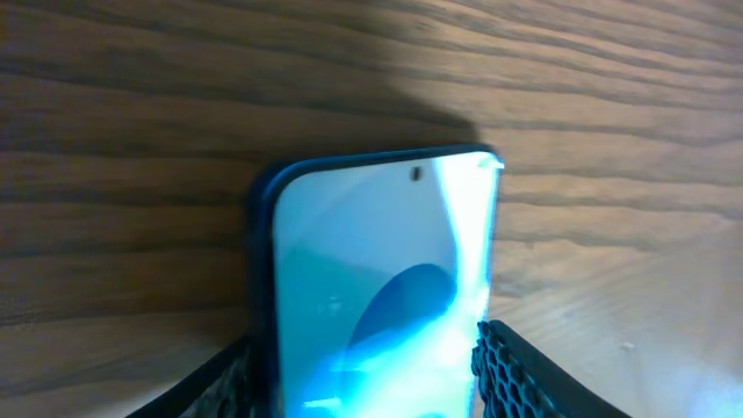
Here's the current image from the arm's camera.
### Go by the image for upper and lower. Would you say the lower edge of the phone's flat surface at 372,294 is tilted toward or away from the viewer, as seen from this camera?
away

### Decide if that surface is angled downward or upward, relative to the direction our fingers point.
up

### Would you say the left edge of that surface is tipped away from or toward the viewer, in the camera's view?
toward

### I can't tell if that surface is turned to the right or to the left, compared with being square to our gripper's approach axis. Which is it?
right

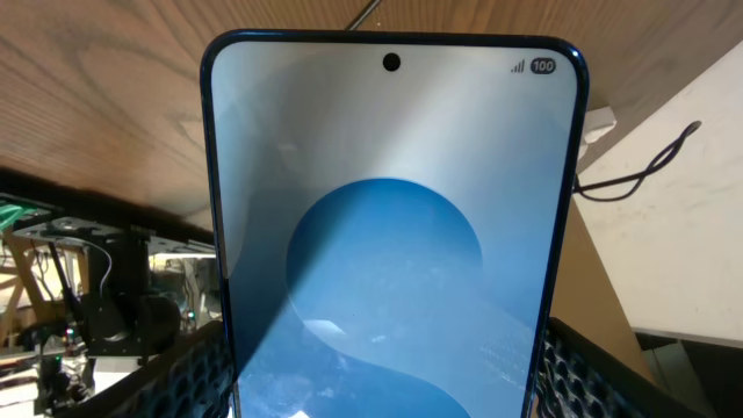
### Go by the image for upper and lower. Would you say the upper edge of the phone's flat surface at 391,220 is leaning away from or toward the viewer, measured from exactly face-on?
toward

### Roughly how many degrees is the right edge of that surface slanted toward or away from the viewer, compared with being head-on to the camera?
0 degrees

